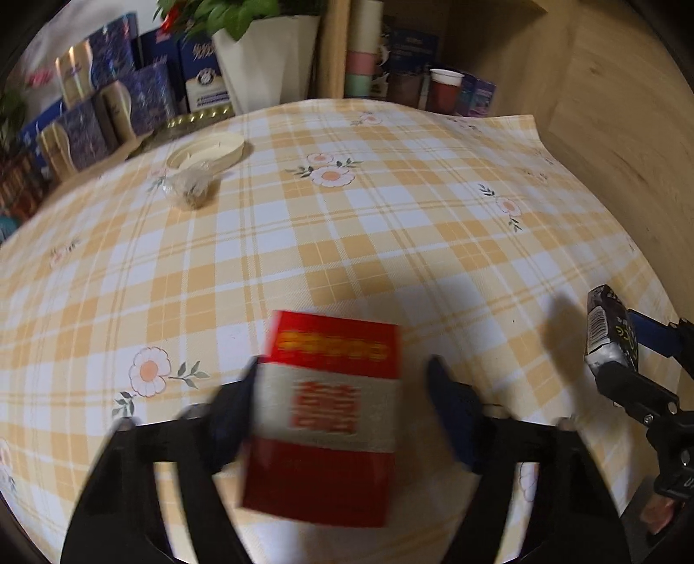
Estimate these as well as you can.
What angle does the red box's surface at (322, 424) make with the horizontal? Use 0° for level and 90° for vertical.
2 degrees

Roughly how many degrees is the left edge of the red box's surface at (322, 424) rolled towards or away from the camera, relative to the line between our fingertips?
3 degrees towards the camera

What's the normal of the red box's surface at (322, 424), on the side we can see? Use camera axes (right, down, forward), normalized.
x=0.07, y=-0.57, z=-0.82

